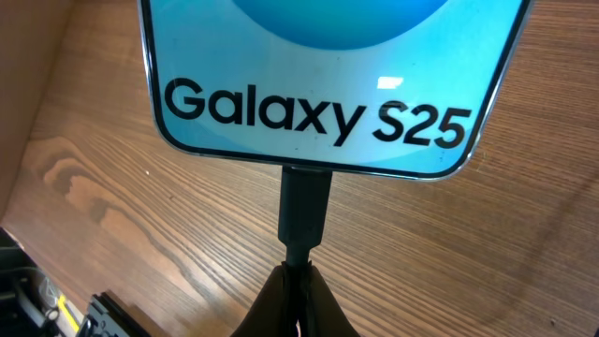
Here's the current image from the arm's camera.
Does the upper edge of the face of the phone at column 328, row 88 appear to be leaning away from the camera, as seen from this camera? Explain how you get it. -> Normal (right, down, forward): x=-0.06, y=0.42, z=-0.90
Result: no
